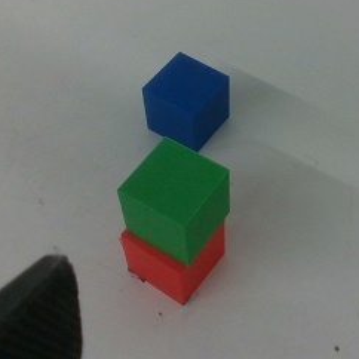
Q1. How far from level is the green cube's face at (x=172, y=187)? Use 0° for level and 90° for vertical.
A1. 3 deg

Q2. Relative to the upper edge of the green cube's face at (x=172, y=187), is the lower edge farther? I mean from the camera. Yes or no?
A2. no

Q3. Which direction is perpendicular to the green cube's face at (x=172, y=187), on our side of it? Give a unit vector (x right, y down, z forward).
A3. (-0.03, -0.53, -0.85)

